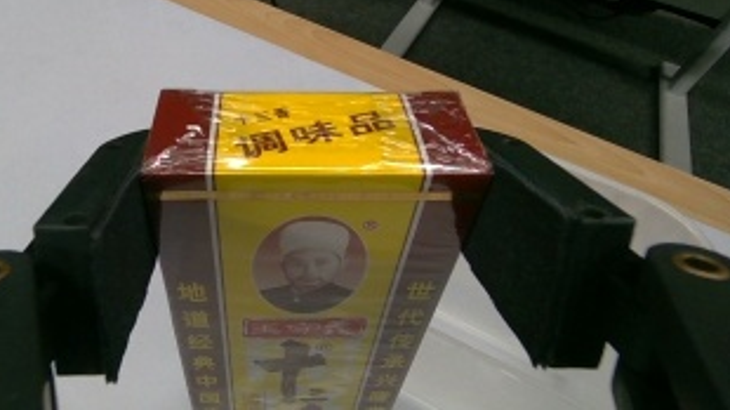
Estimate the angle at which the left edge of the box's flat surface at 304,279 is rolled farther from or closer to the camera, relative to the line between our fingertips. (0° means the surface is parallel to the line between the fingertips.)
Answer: 1° closer
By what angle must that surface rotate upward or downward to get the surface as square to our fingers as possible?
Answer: turn it 21° up
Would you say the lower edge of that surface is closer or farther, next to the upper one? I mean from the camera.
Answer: farther
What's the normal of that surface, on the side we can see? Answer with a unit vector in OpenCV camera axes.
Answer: [0.16, 0.73, -0.66]
